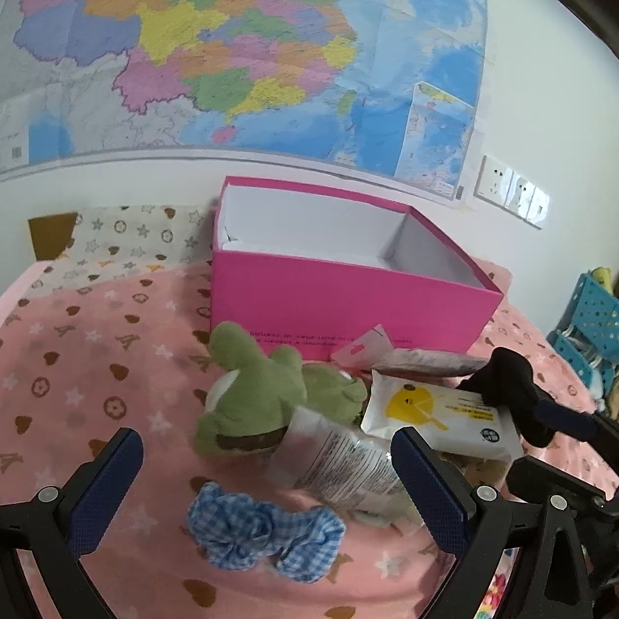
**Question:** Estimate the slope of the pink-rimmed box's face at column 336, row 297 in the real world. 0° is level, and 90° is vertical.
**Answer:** 87 degrees.

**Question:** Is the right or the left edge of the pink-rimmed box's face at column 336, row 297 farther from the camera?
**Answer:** Right.

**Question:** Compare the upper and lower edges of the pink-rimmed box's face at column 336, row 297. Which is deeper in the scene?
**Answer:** Lower.

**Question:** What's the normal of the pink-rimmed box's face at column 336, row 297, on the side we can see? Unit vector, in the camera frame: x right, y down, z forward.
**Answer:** (0.17, 0.62, -0.76)

